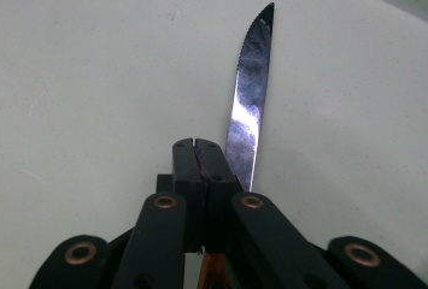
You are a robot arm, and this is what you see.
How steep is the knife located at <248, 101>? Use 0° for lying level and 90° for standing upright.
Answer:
0 degrees.
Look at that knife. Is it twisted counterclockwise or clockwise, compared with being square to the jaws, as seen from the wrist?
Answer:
Clockwise.
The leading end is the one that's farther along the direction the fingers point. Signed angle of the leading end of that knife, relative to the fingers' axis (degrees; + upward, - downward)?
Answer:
52
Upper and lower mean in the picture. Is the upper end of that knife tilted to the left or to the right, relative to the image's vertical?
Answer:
To the right.
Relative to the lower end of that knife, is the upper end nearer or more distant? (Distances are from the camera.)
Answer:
More distant.
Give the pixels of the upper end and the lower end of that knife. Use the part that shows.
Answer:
<263, 4> and <235, 188>
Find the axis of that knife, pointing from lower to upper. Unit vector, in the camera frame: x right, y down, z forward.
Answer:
[0.17, -0.92, 0.36]
